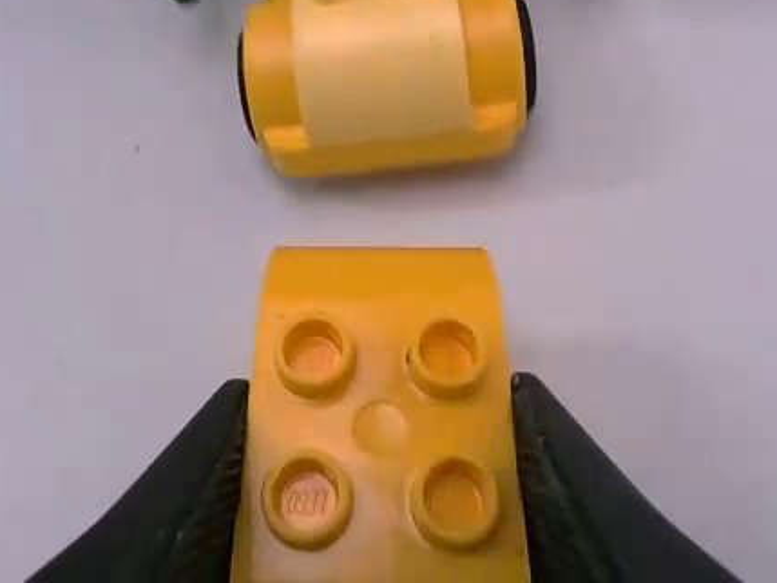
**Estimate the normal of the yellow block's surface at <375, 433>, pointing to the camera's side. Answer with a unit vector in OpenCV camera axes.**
(0.01, -0.43, -0.90)

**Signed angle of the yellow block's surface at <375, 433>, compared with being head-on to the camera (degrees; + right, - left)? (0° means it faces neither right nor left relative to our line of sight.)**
0

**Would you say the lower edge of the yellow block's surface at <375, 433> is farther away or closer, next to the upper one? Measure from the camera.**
Closer

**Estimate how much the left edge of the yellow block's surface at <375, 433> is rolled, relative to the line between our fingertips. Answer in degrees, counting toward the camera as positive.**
1

